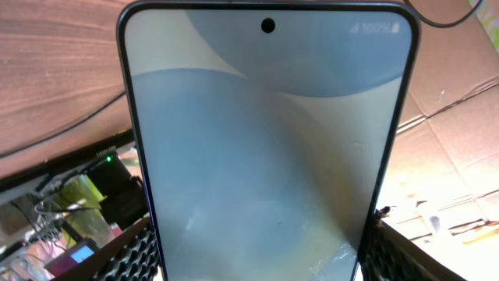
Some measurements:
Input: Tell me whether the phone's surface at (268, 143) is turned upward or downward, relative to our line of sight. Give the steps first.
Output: Normal (right, down, forward): (-0.04, 0.39, -0.92)
Result: downward
